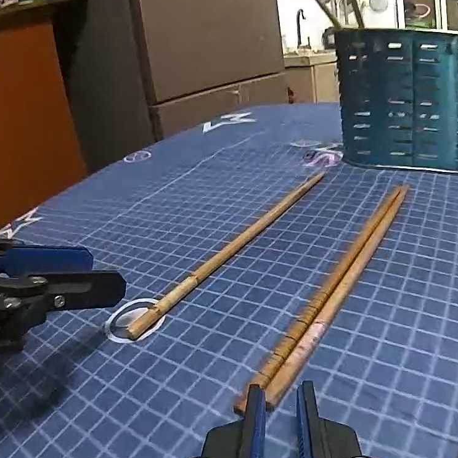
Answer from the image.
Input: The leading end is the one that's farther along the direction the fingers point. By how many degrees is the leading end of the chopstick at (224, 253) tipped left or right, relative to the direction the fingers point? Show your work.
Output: Ends: right (323, 174); left (128, 337)
Axis, left to right (right, down, forward): x=0.58, y=-0.44, z=0.68
Fingers: x=0.13, y=-0.09, z=0.99
Result: 32° right
